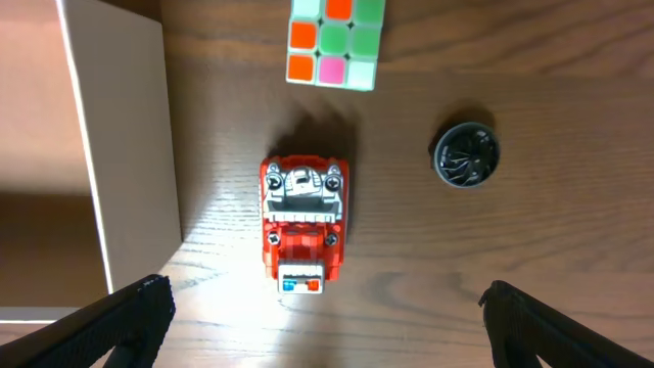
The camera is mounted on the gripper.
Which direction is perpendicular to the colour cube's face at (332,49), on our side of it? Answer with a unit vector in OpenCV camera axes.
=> [0.02, 0.31, -0.95]
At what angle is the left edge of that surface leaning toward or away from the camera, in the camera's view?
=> 2° toward the camera
